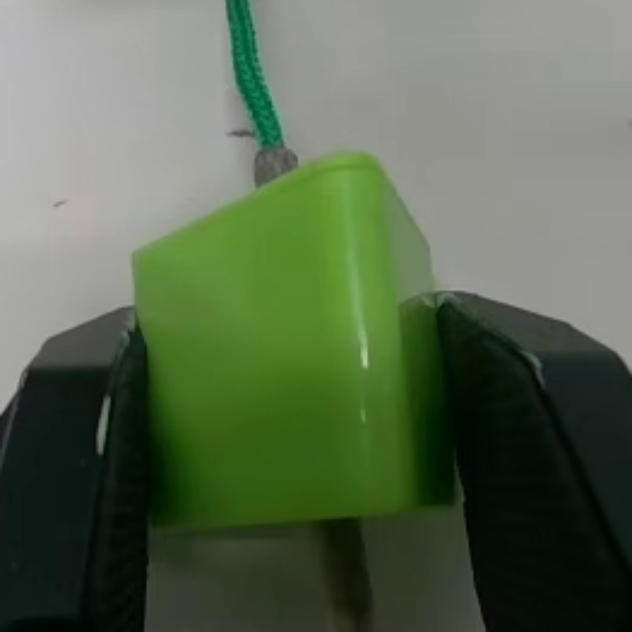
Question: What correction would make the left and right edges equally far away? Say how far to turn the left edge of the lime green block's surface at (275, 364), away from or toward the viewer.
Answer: turn it toward the viewer by 38°

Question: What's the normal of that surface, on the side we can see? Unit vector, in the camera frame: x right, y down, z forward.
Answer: [-0.58, -0.14, -0.80]

